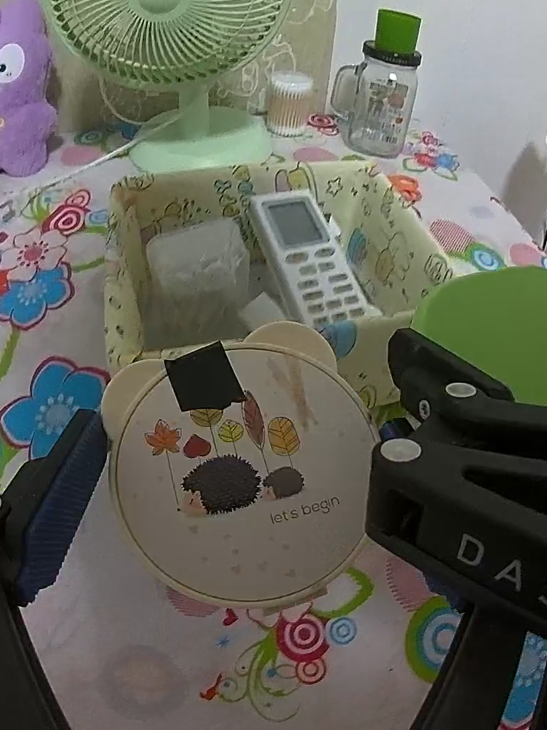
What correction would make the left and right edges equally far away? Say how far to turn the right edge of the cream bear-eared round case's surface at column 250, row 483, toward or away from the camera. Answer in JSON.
{"turn": "toward", "degrees": 2}

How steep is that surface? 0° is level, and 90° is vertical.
12°.

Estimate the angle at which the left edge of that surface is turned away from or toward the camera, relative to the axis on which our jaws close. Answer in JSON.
{"direction": "none", "degrees": 0}

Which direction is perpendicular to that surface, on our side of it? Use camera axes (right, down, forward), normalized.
[0.08, -0.38, -0.92]

